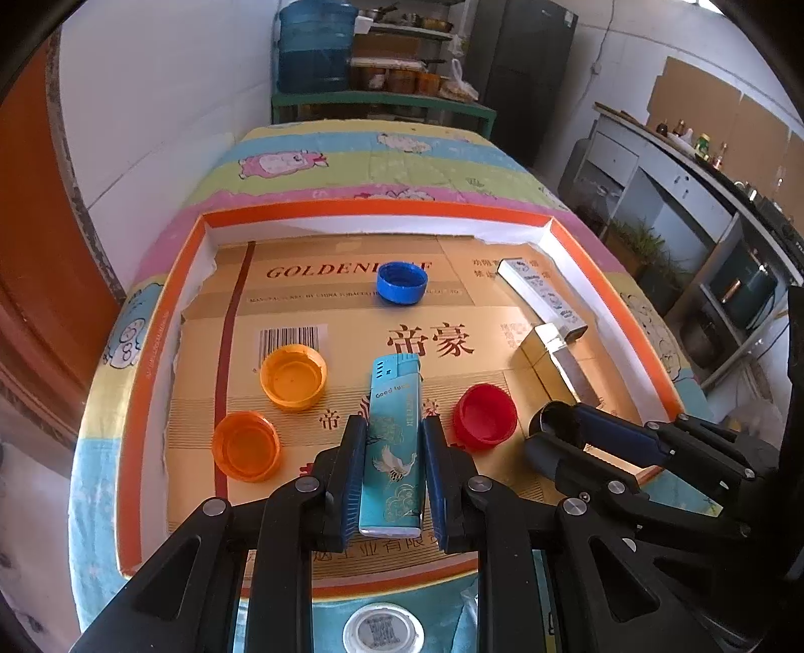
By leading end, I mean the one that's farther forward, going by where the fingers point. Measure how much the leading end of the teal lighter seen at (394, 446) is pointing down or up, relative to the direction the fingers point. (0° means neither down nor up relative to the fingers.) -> 37° up
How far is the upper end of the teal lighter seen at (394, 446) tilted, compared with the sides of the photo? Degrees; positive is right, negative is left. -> 3
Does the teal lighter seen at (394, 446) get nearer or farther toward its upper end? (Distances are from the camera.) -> farther
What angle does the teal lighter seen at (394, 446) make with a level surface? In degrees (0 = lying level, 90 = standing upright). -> 1°
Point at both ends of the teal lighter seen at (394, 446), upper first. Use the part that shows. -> (399, 353) and (389, 537)
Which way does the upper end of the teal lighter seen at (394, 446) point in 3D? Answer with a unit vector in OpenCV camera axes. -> x=0.03, y=-0.75, z=0.65
